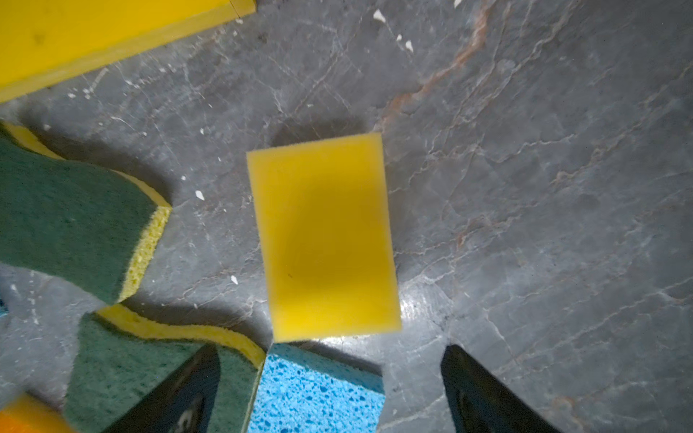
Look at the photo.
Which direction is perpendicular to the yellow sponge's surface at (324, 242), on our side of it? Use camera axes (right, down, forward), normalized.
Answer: [0.05, 0.08, -1.00]
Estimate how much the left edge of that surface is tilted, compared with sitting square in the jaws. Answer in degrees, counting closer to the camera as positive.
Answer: -2
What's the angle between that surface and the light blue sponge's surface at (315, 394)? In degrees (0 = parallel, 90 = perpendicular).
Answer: 1 degree
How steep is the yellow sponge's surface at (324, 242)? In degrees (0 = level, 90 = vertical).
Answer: 2 degrees
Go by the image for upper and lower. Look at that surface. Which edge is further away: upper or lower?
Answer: lower
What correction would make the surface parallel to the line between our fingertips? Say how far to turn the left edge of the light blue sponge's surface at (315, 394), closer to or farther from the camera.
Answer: turn it closer to the camera by 3 degrees
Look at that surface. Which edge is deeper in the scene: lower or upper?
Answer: lower
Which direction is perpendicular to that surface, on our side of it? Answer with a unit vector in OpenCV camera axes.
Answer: [0.03, 0.07, -1.00]
